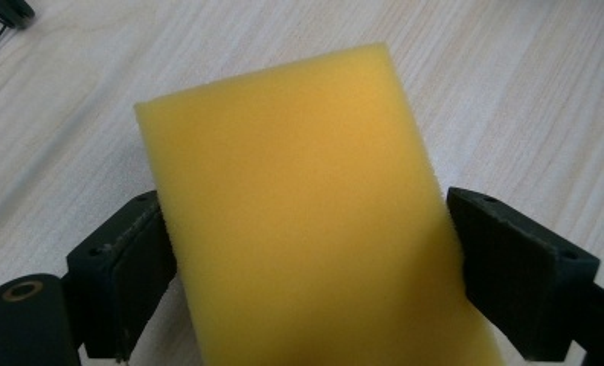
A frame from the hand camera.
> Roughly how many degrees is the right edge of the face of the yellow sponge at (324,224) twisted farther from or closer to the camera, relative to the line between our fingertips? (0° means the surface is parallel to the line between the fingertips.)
6° farther.
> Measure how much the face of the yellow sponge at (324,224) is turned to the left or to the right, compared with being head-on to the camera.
13° right.
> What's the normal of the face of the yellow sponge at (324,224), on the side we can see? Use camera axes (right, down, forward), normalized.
[0.16, -0.10, -0.98]
